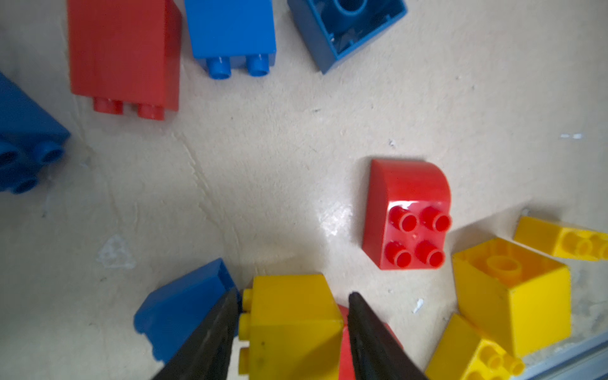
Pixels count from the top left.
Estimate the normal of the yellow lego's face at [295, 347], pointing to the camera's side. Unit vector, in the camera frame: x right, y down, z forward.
[0.15, 0.17, -0.97]

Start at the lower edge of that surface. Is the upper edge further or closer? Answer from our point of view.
Closer.

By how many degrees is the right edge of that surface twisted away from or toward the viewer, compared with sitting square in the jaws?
Away from the viewer by 5°.

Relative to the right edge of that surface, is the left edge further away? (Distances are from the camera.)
No.

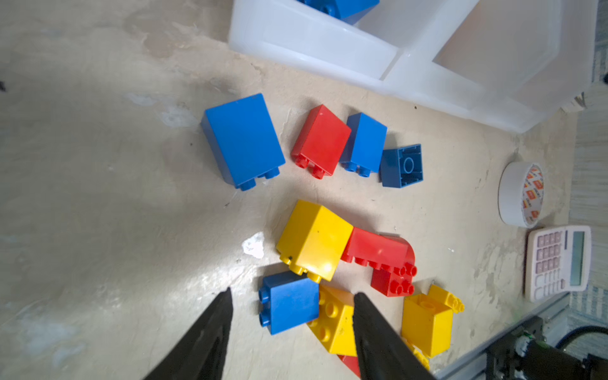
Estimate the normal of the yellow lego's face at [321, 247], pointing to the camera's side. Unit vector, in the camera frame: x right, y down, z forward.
[0.45, 0.08, -0.89]

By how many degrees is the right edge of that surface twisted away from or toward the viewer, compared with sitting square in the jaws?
Away from the viewer by 23°.

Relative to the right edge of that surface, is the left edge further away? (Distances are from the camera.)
No.

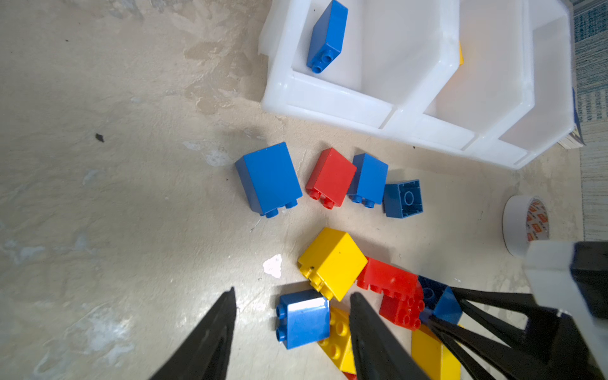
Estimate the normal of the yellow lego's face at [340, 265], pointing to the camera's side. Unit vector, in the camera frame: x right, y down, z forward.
[0.44, -0.05, -0.90]

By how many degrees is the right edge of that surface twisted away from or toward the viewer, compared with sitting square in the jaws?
Away from the viewer by 23°.

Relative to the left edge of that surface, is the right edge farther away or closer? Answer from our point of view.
Farther away.

